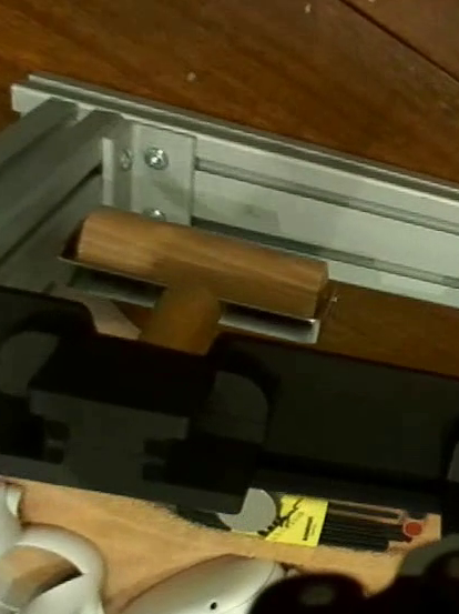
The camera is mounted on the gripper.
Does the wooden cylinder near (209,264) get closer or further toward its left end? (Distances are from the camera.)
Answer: further
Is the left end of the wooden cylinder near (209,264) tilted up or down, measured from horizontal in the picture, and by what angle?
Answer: up by 15 deg
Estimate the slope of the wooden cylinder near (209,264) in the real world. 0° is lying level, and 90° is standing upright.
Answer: 2 deg
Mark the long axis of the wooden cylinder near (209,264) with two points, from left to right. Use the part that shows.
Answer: (80,229) and (323,295)
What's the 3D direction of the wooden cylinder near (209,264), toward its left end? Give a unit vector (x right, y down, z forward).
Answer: x=-0.96, y=-0.25, z=0.14
